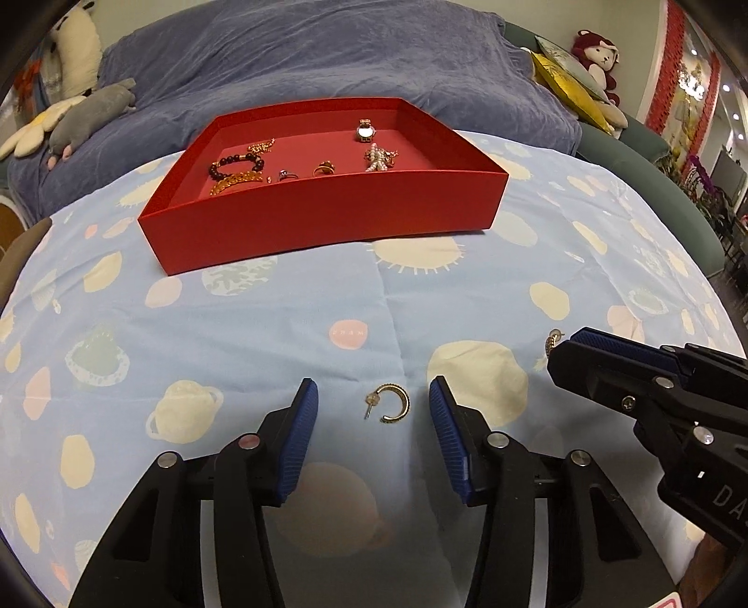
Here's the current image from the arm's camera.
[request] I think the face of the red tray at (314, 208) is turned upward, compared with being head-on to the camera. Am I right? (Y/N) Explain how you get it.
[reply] Normal (right, down, forward): (0.24, 0.77, -0.59)
Result: N
